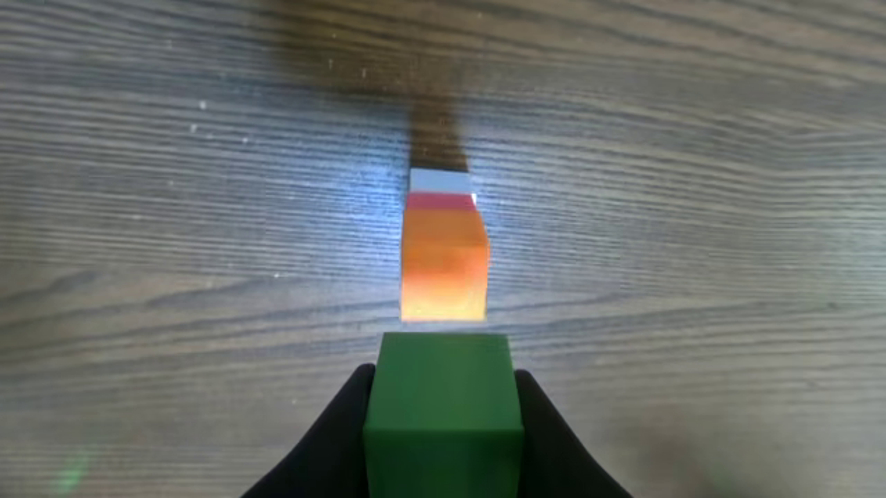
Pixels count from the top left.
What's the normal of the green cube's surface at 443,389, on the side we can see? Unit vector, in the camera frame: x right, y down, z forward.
[0.03, -0.86, -0.51]

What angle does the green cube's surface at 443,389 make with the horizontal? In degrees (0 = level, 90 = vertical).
87°

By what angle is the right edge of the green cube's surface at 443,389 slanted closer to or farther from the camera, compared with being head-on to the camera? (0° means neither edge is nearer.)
2° farther from the camera

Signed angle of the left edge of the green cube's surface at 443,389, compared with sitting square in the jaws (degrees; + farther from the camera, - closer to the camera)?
-4

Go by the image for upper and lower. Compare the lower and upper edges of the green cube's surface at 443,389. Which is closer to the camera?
The lower edge

